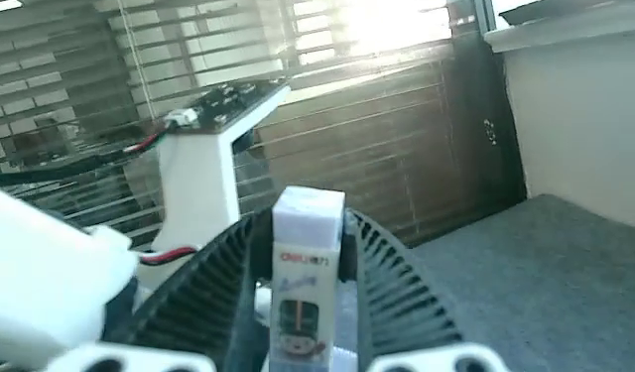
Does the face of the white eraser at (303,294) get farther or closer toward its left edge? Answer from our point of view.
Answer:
Farther.
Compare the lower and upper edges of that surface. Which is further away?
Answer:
Lower.
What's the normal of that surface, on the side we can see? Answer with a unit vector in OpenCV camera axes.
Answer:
[-0.19, 0.29, -0.94]
